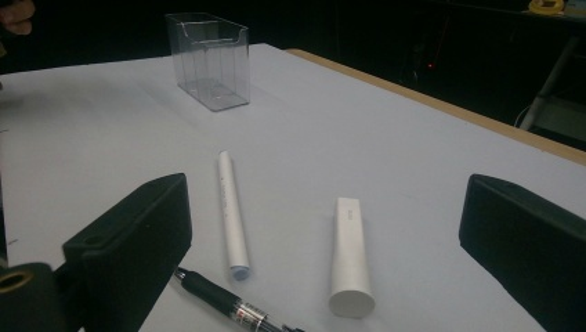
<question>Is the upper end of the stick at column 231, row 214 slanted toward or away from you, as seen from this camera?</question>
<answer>Away from me</answer>
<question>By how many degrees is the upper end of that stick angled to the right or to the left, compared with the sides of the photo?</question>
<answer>7° to the left</answer>
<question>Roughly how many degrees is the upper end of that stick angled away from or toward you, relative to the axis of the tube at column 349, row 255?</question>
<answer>3° away from me</answer>
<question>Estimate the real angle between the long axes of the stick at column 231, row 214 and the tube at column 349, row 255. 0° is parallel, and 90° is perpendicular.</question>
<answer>22°</answer>
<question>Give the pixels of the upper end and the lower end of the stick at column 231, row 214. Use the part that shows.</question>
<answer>column 223, row 151 and column 240, row 280</answer>
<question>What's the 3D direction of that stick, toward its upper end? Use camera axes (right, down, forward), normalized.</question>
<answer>(-0.25, -0.55, 0.80)</answer>
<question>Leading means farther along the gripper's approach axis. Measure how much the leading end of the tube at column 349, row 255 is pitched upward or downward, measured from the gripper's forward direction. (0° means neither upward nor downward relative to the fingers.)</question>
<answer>14° upward</answer>
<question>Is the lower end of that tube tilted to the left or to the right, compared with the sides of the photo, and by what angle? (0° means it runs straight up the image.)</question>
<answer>2° to the right</answer>
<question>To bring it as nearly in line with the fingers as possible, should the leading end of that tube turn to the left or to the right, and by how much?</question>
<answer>Turn it 8° to the left</answer>
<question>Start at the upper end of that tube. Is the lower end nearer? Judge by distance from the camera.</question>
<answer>Yes</answer>
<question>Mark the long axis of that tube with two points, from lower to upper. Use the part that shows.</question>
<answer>column 351, row 318 and column 347, row 198</answer>
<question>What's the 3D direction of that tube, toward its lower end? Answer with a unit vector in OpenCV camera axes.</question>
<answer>(-0.13, 0.53, -0.84)</answer>
